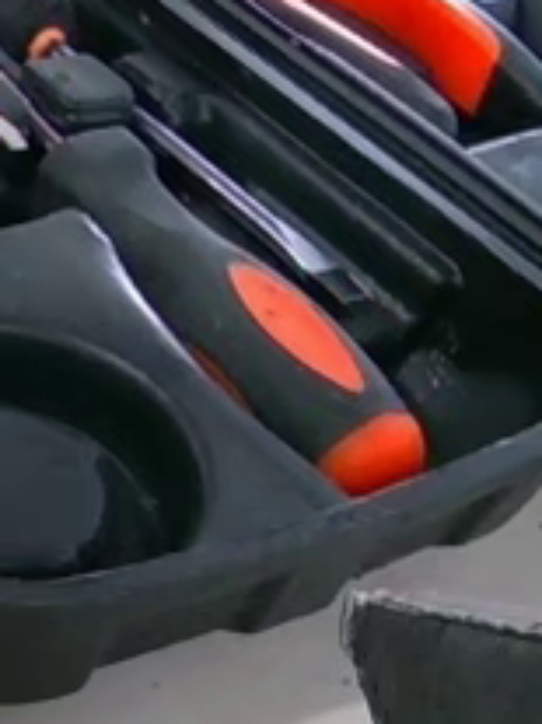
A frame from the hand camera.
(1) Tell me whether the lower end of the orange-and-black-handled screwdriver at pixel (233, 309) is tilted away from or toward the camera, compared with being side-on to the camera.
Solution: Toward the camera.
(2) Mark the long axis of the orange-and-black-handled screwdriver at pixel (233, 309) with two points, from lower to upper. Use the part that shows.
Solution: (403, 485) and (64, 137)
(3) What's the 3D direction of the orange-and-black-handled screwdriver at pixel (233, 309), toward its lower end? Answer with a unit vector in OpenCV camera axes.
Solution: x=0.58, y=0.62, z=-0.53
